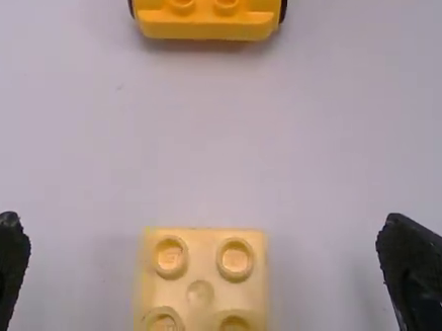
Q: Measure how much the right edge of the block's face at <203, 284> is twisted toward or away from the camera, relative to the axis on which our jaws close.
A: 1 degree toward the camera
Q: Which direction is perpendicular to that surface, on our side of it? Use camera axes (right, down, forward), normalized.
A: x=0.02, y=-0.34, z=-0.94
